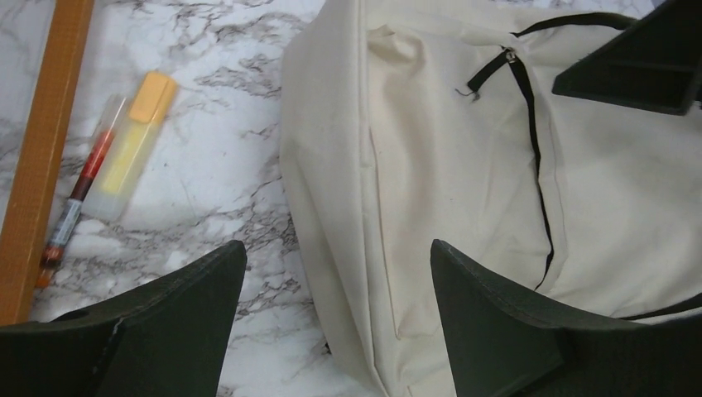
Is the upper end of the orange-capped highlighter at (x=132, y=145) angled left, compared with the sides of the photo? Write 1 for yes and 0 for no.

0

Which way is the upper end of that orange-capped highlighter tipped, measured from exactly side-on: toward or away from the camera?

away

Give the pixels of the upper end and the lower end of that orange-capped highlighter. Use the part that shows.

(x=165, y=74) and (x=99, y=218)

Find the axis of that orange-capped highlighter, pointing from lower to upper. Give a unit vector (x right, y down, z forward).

[0.26, -0.93, 0.25]

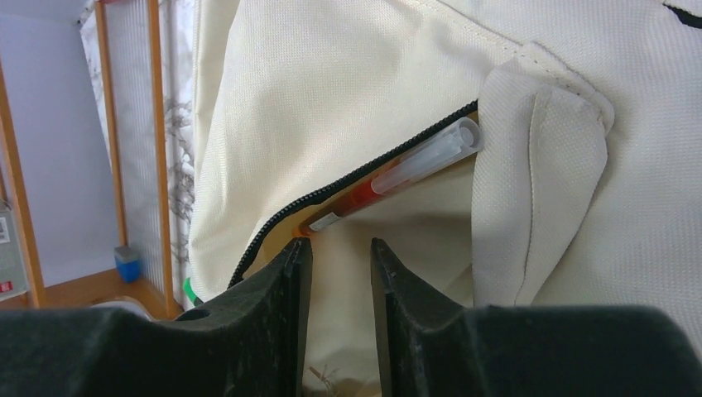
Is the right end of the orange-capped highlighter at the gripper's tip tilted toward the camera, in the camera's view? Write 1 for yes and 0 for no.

1

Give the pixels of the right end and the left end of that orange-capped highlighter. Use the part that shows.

(x=479, y=128) and (x=294, y=234)

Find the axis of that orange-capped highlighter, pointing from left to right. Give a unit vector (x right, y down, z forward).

[0.63, -0.36, -0.69]

